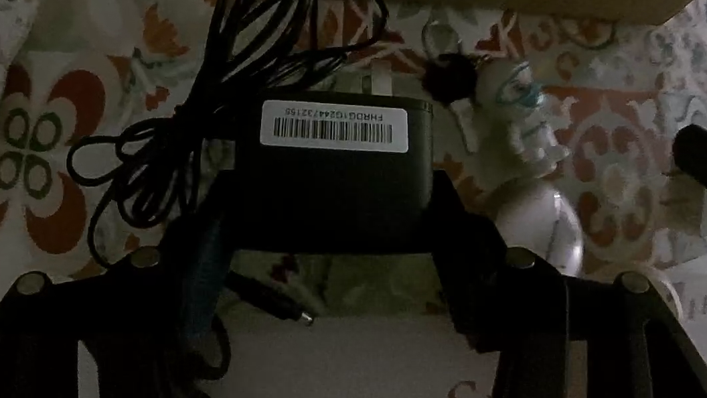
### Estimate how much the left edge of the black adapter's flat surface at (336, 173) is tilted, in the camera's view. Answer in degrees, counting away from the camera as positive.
-6

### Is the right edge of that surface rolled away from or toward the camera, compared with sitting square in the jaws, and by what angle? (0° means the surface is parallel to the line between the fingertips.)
5° away from the camera

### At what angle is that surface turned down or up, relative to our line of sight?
1° down

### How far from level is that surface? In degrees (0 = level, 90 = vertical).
11°

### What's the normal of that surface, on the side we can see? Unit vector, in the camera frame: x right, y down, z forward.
x=0.15, y=0.07, z=-0.99

